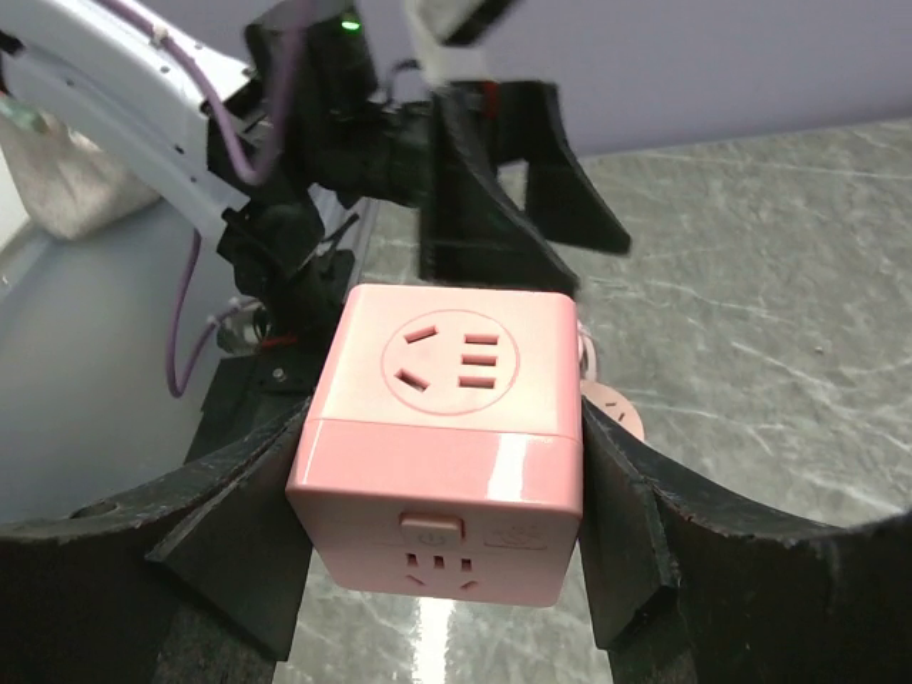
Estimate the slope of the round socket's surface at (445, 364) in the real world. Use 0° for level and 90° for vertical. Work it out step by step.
Normal (right, down, forward): x=-0.06, y=-0.65, z=-0.75
Up: x=-0.19, y=-0.64, z=-0.74
Result: 8°
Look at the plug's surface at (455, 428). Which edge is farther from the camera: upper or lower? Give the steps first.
Normal (right, down, forward): x=-0.05, y=-0.65, z=-0.76
Result: upper
